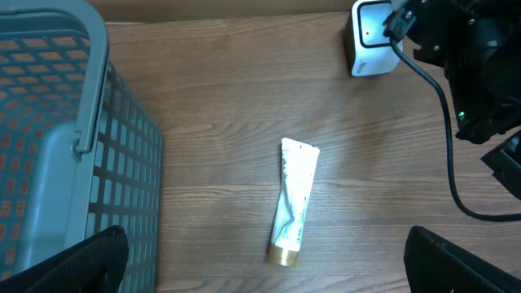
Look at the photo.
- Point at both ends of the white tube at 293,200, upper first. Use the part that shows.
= 303,140 and 282,265
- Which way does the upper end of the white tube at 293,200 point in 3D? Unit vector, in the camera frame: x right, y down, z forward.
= (0.21, -0.92, 0.33)
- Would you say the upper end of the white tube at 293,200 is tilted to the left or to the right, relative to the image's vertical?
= Right
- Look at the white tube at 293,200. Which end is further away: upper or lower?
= Upper
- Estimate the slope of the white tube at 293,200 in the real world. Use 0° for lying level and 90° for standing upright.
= 5°
